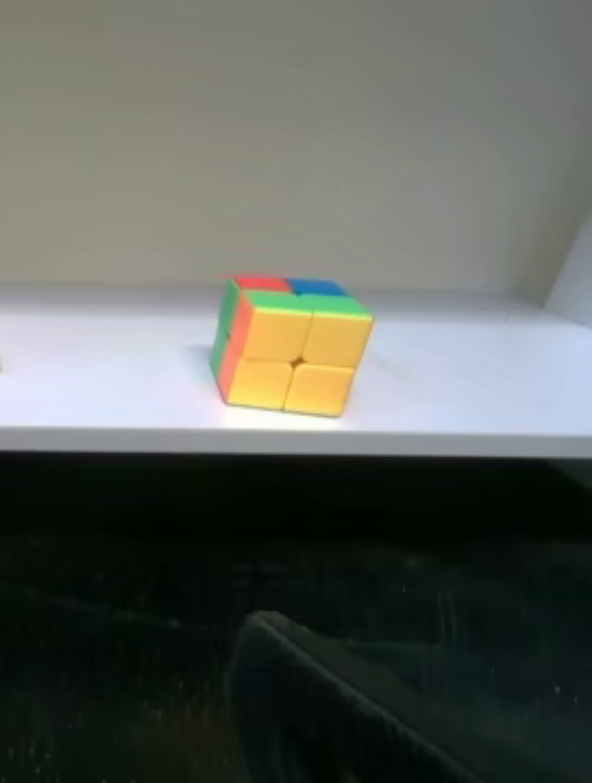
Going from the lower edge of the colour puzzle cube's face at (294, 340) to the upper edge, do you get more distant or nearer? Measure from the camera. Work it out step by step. Normal (right, down, forward): (0.19, 0.40, -0.90)
Result: nearer
